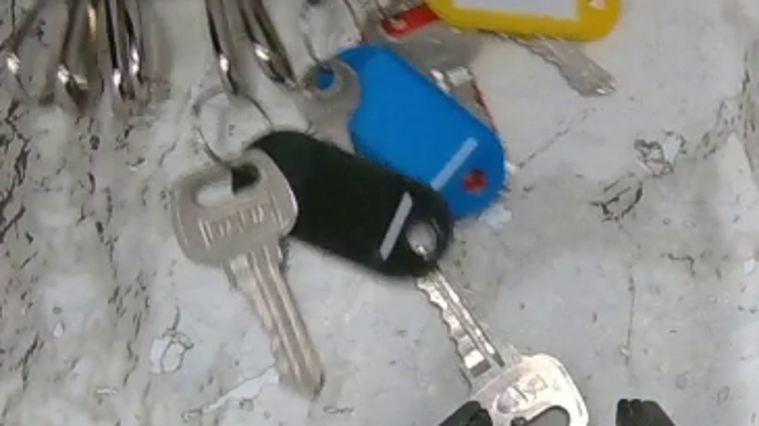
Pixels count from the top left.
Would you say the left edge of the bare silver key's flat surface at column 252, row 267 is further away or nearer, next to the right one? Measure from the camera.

Further away.

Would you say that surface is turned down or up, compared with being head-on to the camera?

Up.

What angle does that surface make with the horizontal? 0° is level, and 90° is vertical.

2°.

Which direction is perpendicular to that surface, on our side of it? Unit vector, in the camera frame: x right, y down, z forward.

x=-0.10, y=-0.36, z=-0.93

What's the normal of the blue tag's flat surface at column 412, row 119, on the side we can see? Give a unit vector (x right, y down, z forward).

x=-0.36, y=-0.29, z=-0.89

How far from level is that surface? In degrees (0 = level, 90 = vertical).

18°.

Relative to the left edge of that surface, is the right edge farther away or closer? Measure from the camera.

Closer.

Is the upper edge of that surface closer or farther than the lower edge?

Farther.

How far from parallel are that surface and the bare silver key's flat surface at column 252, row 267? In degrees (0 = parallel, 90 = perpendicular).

15°.

